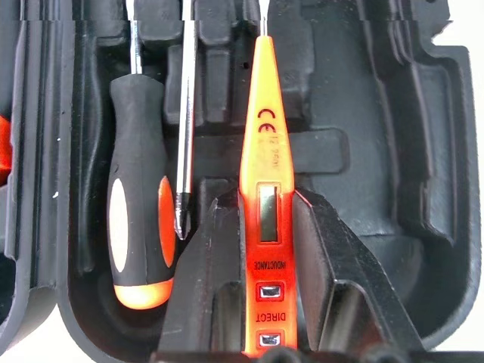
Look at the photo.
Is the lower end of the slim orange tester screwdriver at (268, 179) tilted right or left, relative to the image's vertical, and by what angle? 2° right.
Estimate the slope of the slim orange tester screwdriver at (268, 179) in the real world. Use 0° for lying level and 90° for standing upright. 0°.
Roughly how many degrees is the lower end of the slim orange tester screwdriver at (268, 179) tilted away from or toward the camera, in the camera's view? 11° toward.
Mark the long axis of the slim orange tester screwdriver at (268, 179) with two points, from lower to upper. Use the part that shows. (273, 357) and (262, 0)
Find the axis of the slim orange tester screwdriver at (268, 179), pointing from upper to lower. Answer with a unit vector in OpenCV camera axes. [0.02, 0.99, -0.13]
